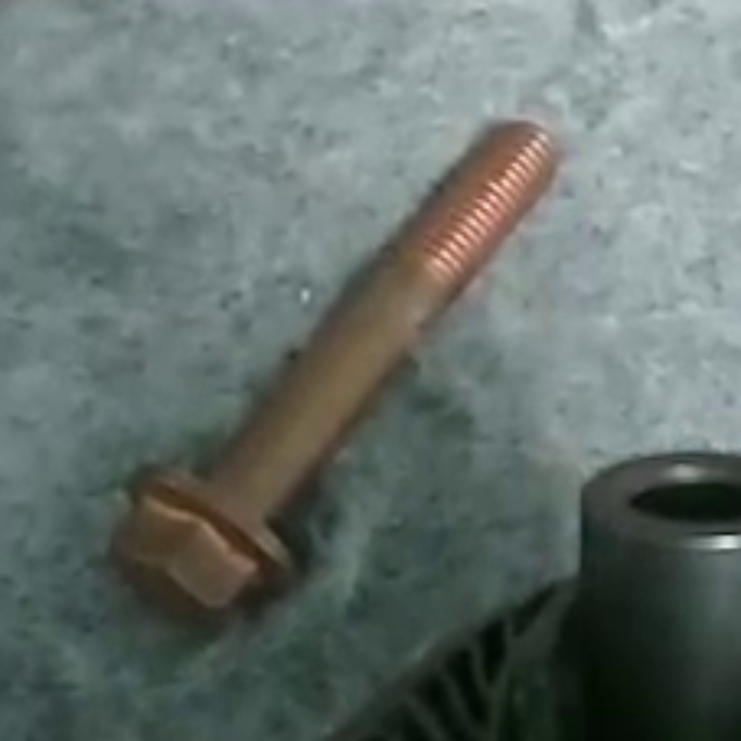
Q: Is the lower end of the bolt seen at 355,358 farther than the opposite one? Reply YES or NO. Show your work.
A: Ends: lower 157,608; upper 539,126
Axis, upper to lower (right, down, forward): x=-0.53, y=0.72, z=-0.45
Result: NO
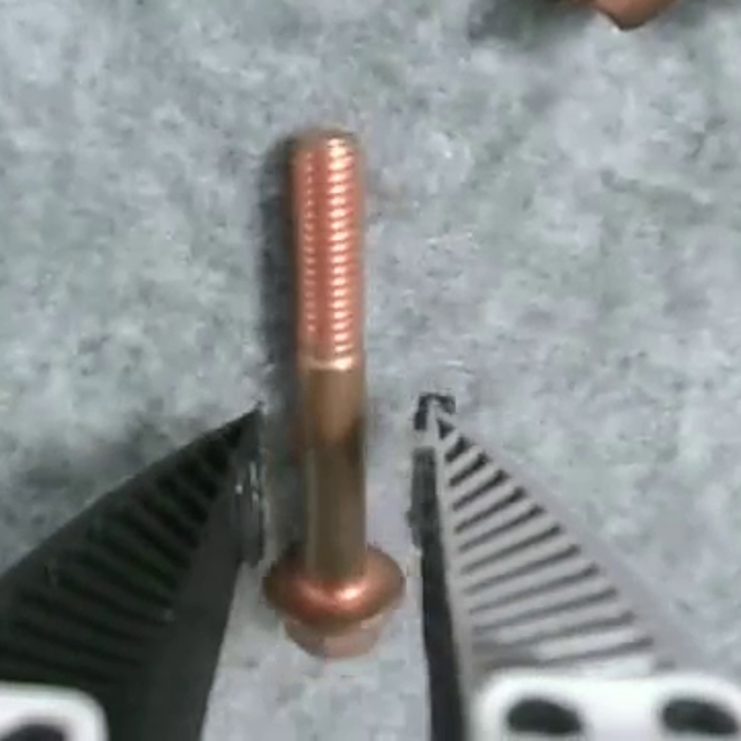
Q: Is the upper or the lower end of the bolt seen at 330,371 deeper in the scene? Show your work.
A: Ends: upper 326,132; lower 335,629
Axis, lower to upper (right, down, forward): x=0.00, y=-0.92, z=-0.39
Result: Lower
